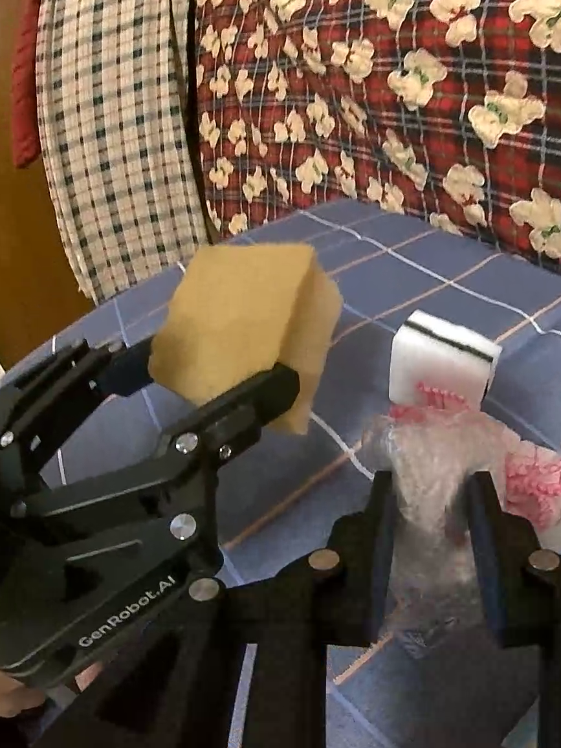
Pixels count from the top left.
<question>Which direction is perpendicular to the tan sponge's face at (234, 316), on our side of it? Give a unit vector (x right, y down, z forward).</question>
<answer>[-0.41, -0.31, -0.86]</answer>
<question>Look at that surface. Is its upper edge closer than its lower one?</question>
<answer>No.</answer>
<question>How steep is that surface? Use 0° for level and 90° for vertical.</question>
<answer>28°.</answer>
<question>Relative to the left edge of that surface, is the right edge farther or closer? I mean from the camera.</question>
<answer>Closer.</answer>
